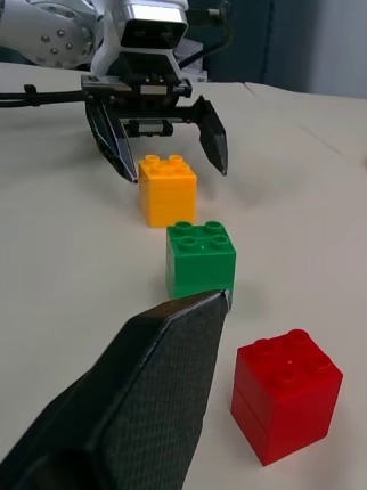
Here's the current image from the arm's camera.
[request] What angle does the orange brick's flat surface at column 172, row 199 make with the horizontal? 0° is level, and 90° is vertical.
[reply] 87 degrees
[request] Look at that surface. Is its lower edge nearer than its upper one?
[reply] no
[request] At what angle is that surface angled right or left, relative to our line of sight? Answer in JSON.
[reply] {"direction": "right", "degrees": 13}
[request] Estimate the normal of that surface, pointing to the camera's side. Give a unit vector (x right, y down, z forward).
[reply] [0.23, 0.45, -0.86]
